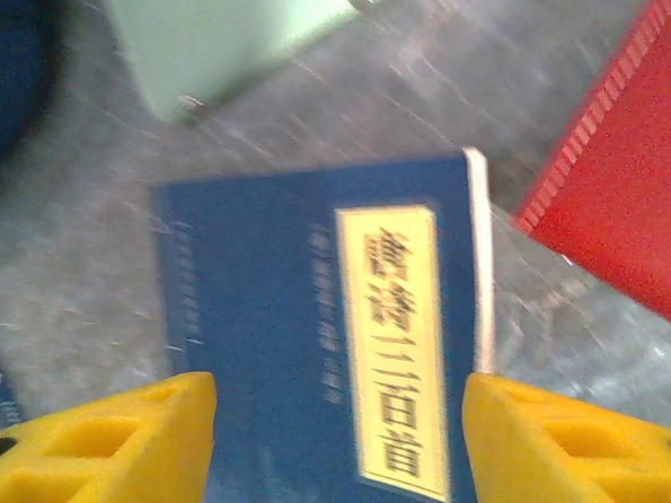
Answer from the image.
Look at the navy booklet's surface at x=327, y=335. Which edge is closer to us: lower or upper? upper
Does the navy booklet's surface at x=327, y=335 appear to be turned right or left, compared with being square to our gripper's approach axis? left
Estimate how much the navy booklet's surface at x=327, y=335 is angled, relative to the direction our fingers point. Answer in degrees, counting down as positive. -17
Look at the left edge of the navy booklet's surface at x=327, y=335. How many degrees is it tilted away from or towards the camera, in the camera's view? 31° away
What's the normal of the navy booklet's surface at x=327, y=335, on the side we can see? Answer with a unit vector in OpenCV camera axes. (-0.47, 0.19, -0.86)
